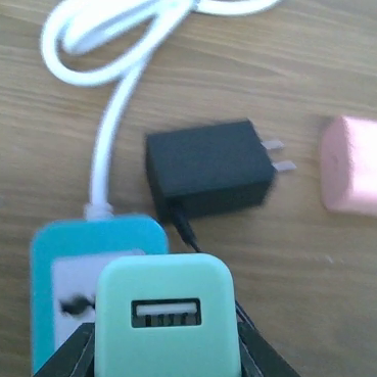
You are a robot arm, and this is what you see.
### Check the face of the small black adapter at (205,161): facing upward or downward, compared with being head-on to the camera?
up

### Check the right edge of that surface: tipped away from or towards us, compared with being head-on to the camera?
away

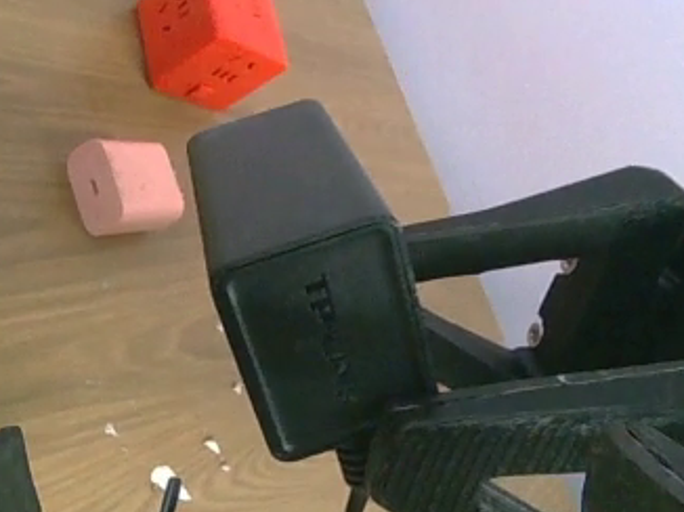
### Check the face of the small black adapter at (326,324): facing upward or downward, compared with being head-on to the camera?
down

